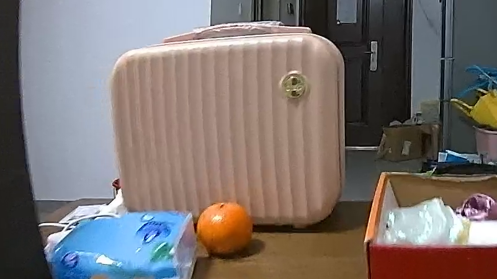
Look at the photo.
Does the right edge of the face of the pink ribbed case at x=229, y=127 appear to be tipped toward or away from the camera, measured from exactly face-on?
Toward.
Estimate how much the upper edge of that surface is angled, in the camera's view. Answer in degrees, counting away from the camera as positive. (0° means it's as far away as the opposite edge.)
-9
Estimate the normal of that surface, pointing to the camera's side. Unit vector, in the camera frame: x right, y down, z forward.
(-0.28, 0.17, -0.95)
